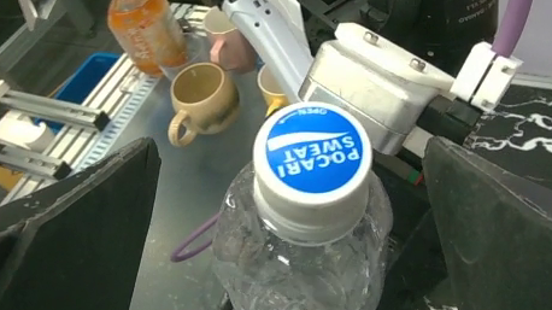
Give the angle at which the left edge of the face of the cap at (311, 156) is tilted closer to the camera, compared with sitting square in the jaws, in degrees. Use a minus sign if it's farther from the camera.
3
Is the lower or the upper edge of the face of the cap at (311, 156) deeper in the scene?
Upper
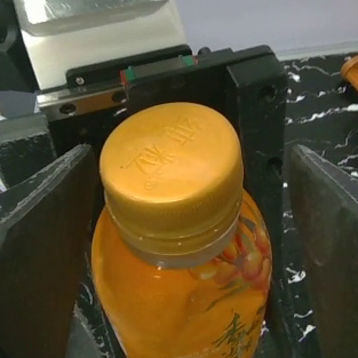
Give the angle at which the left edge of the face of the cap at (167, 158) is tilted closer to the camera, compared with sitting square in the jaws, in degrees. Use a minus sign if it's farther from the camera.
-5
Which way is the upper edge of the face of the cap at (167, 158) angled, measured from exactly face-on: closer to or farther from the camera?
Farther
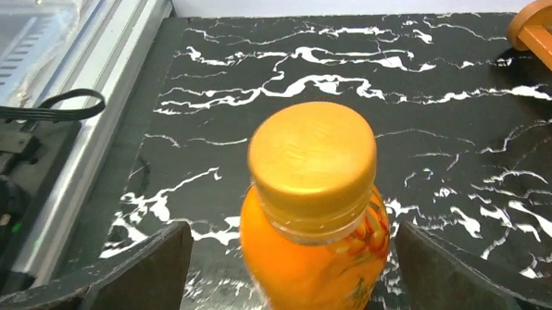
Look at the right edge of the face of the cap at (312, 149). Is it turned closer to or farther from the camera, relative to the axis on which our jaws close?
Closer
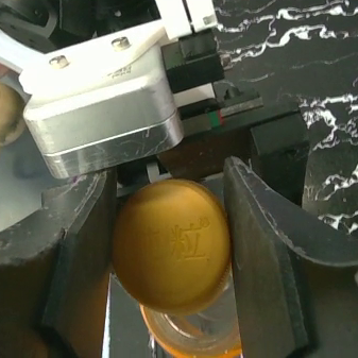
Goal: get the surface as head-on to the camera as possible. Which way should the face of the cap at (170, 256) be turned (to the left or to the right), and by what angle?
Turn it 7° right
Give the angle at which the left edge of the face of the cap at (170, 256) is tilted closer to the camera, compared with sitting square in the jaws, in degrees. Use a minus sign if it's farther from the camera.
-5
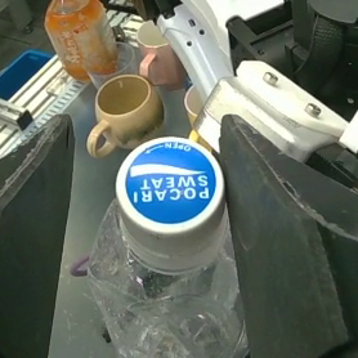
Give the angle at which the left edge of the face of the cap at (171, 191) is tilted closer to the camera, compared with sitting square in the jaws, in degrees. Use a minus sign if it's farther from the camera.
-2
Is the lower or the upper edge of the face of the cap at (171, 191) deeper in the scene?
Upper
